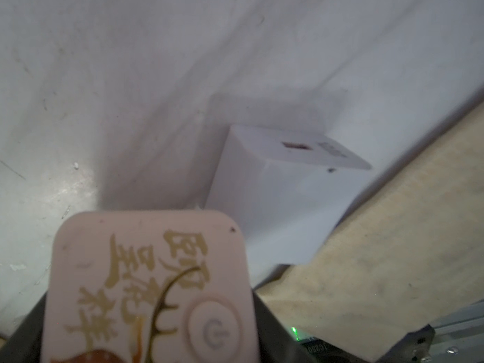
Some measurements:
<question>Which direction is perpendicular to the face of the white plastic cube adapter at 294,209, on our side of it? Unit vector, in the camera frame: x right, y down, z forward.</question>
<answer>(0.38, 0.57, -0.73)</answer>
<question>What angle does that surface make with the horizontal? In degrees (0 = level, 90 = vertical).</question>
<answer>2°</answer>
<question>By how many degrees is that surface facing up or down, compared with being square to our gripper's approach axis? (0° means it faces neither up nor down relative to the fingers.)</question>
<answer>down by 2°</answer>
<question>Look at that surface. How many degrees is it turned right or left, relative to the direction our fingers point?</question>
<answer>right by 4°</answer>
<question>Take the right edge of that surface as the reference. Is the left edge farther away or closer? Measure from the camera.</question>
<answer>closer</answer>
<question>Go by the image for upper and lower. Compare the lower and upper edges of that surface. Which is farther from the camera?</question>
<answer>the lower edge</answer>
